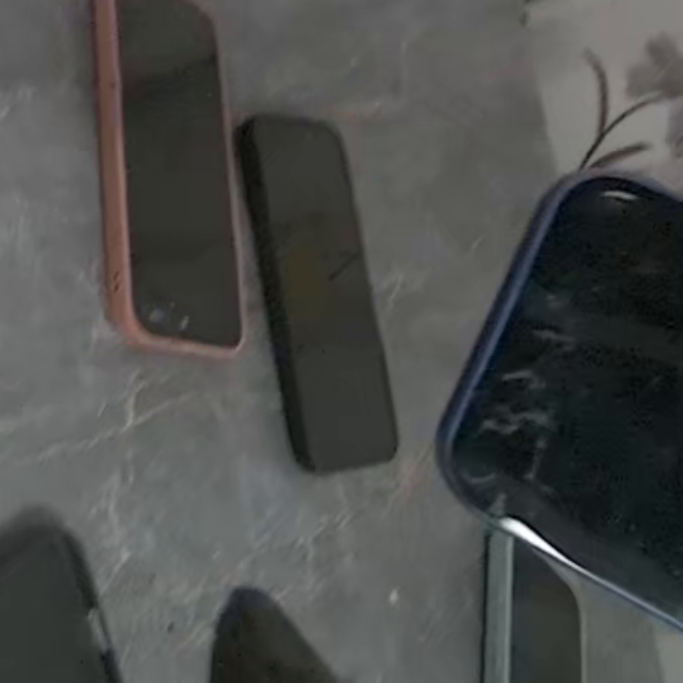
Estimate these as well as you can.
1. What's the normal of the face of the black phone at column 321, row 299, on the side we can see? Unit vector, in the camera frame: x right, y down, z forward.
x=0.85, y=-0.12, z=-0.51
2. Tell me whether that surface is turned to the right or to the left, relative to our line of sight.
Right
